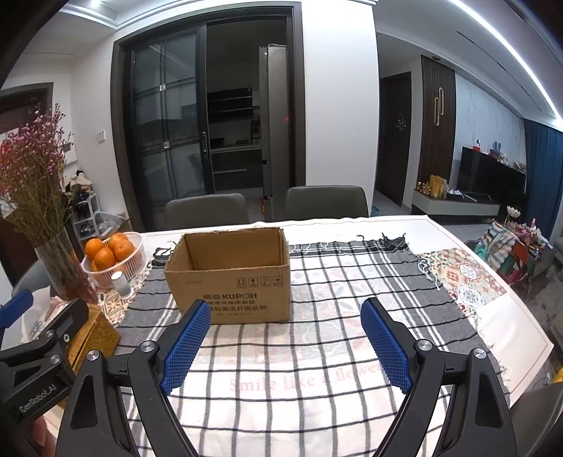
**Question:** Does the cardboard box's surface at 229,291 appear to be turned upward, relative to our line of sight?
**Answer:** no

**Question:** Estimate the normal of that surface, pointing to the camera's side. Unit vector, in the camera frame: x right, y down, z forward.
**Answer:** [0.08, 0.46, -0.88]

